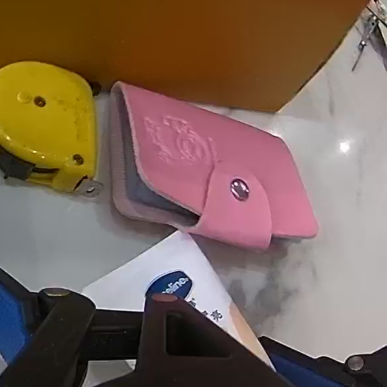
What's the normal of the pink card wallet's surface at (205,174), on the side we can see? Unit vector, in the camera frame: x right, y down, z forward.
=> [0.52, -0.48, -0.70]
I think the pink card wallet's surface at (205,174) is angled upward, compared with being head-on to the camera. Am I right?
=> yes
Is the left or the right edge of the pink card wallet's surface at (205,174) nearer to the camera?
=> left
